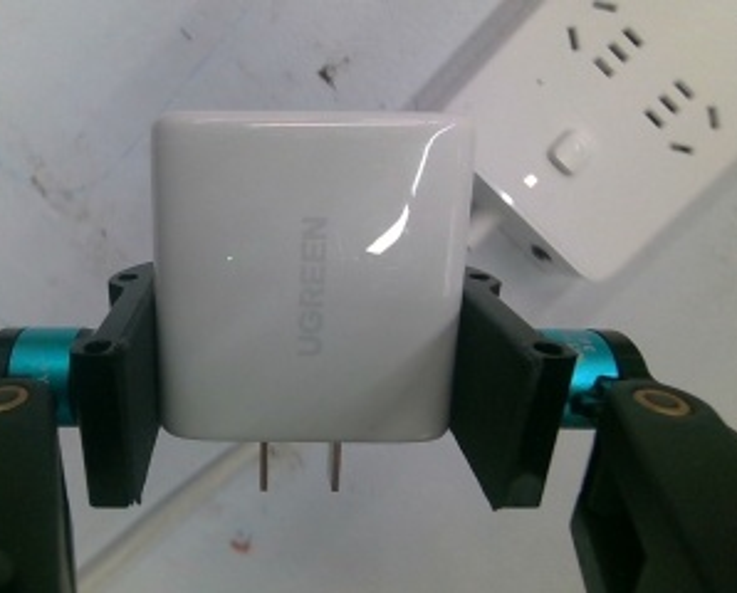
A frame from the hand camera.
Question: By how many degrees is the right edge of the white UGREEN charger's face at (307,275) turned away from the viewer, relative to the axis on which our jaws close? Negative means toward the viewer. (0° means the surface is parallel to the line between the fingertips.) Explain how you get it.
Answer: Normal (right, down, forward): x=0.18, y=0.24, z=-0.95
Line between the fingertips: x=0.98, y=0.00, z=0.22
Result: -2

